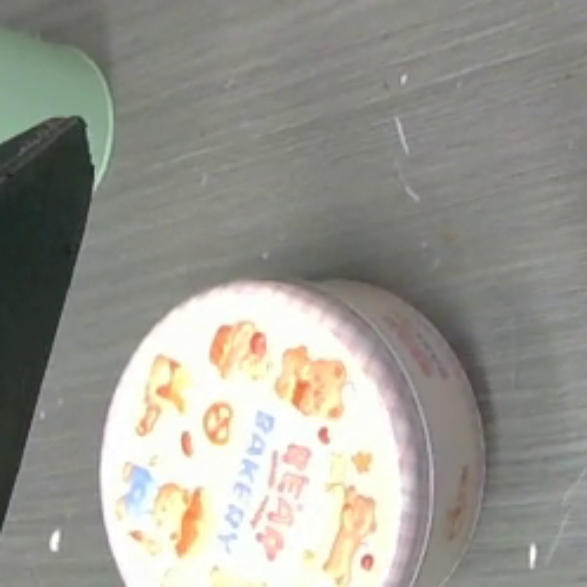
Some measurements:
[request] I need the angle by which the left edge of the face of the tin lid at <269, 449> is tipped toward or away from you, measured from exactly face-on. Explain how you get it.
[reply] Normal (right, down, forward): x=-0.50, y=0.00, z=-0.87
Result: Away by 31°
